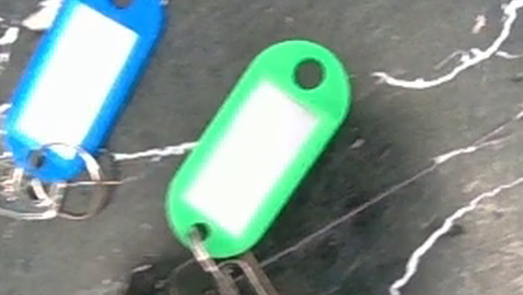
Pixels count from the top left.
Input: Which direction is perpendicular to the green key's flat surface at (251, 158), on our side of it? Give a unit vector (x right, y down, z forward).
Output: [-0.14, -0.04, -0.99]
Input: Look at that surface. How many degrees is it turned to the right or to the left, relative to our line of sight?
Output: 9° to the left
